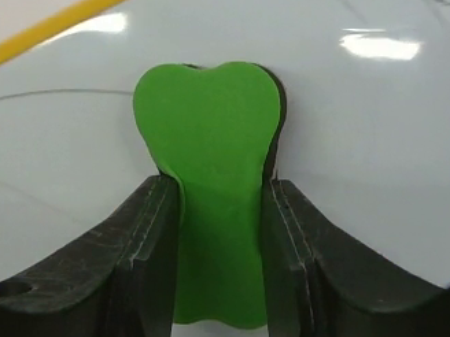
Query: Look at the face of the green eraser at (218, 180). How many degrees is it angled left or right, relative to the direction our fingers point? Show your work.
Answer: Normal (right, down, forward): x=-0.11, y=0.23, z=-0.97
Fingers: x=0.00, y=-0.82, z=0.57
Result: Left by 9°
